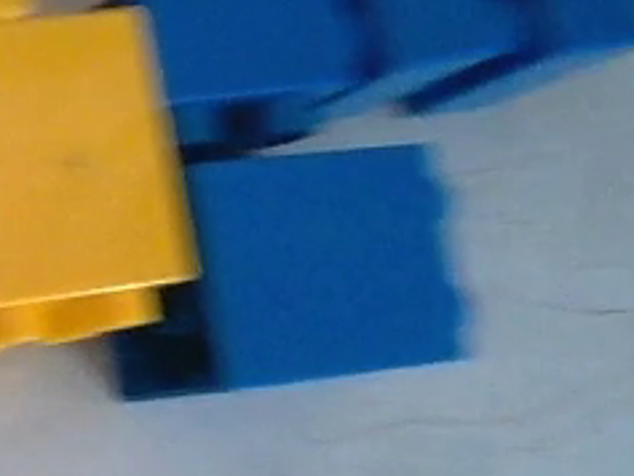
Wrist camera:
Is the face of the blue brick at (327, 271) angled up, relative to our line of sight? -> yes
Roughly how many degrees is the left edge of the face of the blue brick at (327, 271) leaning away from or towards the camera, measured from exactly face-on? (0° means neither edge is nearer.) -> 37° towards the camera
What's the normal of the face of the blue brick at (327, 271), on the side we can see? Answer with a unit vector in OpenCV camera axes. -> (0.59, -0.19, -0.79)
